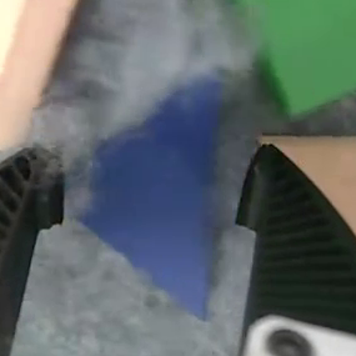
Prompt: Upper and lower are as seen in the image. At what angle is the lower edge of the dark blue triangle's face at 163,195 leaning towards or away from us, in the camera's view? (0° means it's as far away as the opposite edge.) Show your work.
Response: Normal (right, down, forward): x=0.10, y=0.40, z=-0.91
Result: 25 degrees away

